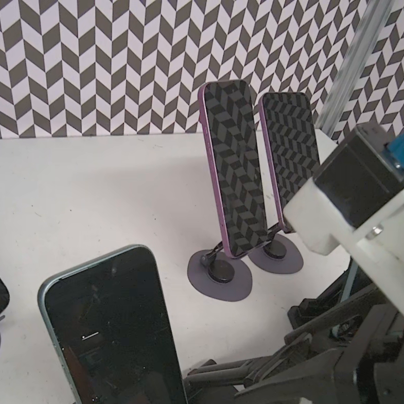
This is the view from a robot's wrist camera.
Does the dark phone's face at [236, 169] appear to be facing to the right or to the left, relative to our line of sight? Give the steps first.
Normal (right, down, forward): (0.64, -0.11, -0.76)
Result: right
